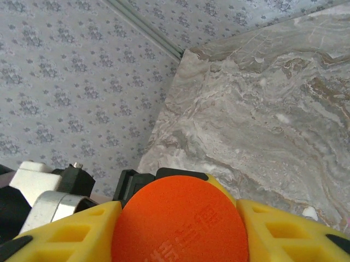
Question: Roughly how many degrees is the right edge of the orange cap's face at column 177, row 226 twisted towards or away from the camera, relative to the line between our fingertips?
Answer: 4° towards the camera.

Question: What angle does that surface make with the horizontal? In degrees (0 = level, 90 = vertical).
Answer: 41°.

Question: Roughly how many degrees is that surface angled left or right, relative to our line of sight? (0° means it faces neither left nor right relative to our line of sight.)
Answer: 4° left.

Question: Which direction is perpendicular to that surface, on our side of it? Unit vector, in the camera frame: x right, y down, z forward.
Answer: x=-0.08, y=-0.45, z=-0.89

